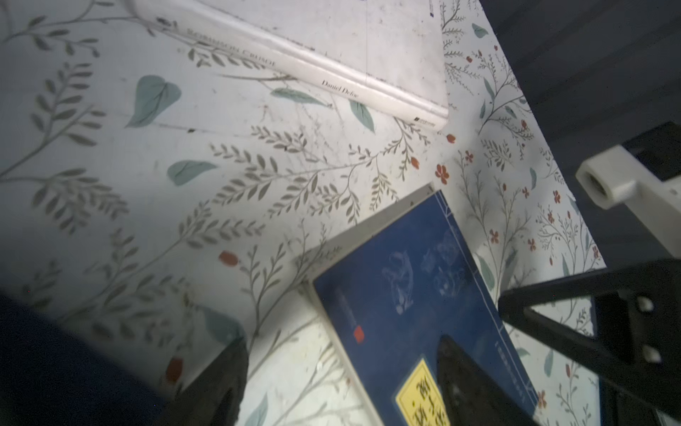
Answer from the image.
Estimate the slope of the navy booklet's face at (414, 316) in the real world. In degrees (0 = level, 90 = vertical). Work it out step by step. Normal (right, down, forward): [0.46, -0.21, -0.87]
Up: [0.43, -0.20, -0.88]
Result: 2 degrees
